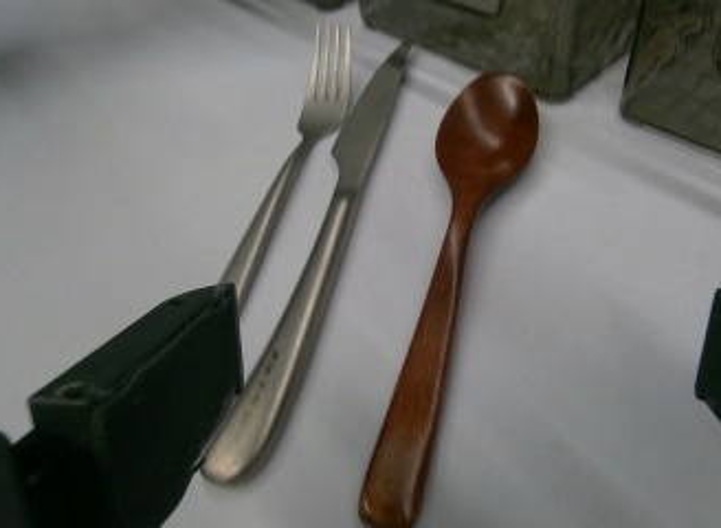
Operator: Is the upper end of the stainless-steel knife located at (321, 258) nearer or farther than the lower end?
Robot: Farther
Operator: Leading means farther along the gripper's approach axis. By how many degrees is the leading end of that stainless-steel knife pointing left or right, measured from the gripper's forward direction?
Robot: Right by 11°
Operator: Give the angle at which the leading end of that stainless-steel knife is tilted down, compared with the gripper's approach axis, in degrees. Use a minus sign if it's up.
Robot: -36
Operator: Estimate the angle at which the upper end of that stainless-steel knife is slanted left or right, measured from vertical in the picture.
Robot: Right by 19°
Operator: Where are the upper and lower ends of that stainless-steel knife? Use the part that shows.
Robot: (398, 40) and (241, 488)
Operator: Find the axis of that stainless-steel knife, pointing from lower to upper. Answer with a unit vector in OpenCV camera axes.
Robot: x=0.23, y=-0.79, z=0.56
